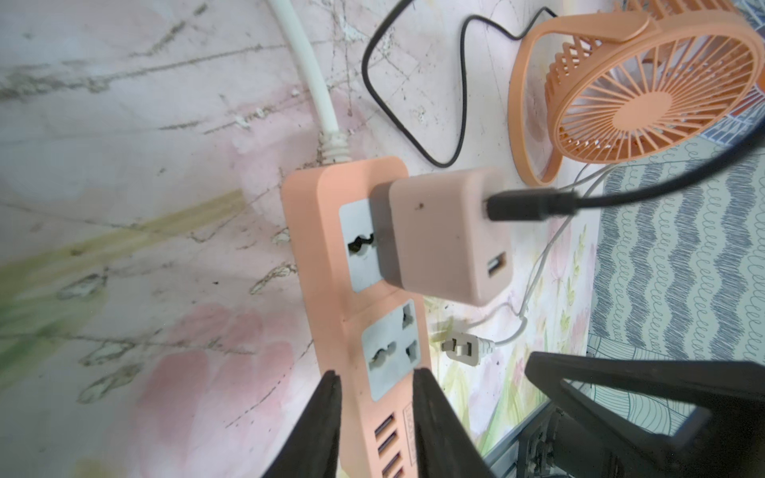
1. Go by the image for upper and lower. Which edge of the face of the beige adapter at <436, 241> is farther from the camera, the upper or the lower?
Lower
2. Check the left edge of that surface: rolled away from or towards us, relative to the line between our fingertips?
Away
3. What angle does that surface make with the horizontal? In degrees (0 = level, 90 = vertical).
86°
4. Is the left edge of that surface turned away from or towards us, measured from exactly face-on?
Away
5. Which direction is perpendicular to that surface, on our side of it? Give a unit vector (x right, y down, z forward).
x=-0.67, y=0.29, z=-0.68
